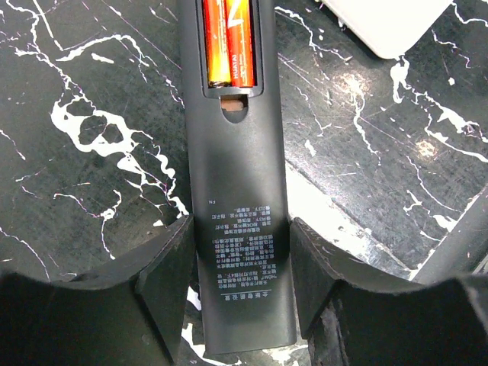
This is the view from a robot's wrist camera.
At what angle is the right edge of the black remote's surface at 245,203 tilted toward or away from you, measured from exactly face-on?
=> 4 deg away
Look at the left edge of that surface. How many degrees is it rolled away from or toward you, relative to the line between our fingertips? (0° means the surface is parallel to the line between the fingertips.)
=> 4 deg toward
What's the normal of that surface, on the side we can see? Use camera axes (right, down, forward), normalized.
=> (0.07, 0.03, -1.00)
